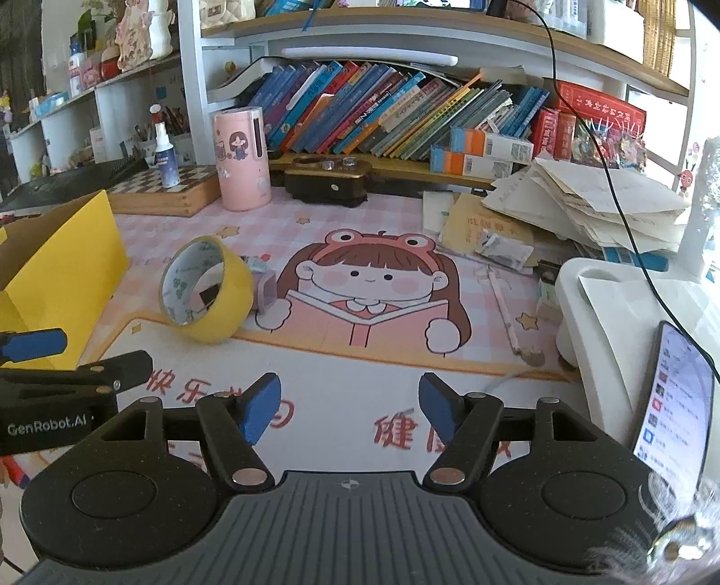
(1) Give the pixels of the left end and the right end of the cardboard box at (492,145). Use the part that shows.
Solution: (450,138) and (532,154)
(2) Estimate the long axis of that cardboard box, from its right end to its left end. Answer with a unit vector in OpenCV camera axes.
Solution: (-0.98, -0.14, 0.14)
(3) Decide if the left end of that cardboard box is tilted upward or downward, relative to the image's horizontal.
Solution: Up
